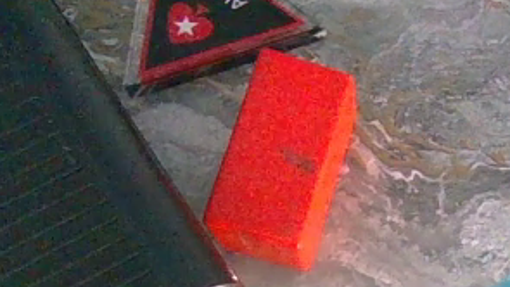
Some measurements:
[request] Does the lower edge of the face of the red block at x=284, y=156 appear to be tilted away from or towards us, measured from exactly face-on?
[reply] Towards.
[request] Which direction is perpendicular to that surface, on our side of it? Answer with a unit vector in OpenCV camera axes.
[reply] [-0.11, -0.40, -0.91]
